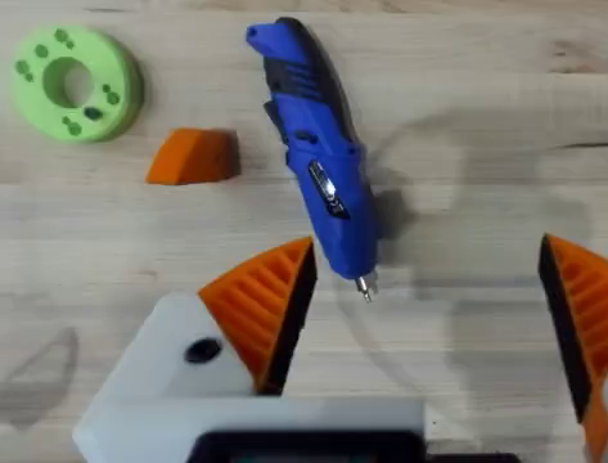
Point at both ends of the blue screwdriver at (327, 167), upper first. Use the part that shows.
(279, 18) and (371, 300)
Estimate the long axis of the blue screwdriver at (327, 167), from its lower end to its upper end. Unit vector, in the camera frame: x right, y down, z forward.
x=-0.31, y=-0.95, z=-0.02
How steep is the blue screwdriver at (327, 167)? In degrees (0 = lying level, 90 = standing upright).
3 degrees.
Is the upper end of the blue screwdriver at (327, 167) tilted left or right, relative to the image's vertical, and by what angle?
18 degrees left.
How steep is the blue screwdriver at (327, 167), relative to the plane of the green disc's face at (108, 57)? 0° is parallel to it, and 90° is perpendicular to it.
4 degrees.
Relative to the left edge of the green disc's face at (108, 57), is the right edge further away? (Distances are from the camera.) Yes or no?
No.
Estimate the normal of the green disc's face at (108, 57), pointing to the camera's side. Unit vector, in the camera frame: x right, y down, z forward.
x=-0.19, y=0.15, z=-0.97
